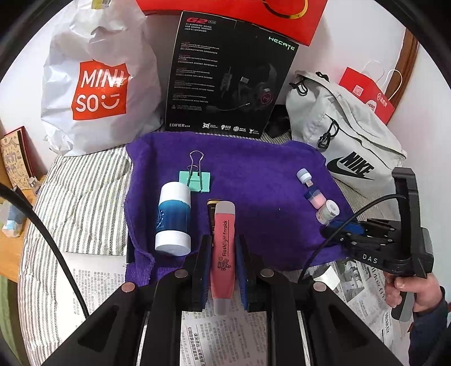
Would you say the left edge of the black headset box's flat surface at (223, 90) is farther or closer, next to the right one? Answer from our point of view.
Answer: Closer.
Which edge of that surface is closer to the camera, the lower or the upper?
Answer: The upper edge.
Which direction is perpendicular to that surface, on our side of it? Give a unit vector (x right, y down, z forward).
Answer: x=0.21, y=0.74, z=-0.64
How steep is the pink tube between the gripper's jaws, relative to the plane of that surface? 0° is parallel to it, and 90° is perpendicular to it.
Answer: 74 deg.
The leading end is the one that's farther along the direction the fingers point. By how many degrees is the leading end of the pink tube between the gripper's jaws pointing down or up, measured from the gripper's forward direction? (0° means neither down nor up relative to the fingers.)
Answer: 47 deg up.
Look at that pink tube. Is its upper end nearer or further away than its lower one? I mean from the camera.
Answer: Further away.
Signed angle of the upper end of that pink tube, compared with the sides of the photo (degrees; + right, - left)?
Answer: 2
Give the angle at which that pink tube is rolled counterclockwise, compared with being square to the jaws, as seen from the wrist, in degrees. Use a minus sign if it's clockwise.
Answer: -3
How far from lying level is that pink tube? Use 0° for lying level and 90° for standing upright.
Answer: 10 deg.
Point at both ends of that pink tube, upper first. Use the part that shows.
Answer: (224, 201) and (221, 315)
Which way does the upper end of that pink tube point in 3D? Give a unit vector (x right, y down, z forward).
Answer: x=0.02, y=-0.85, z=0.53
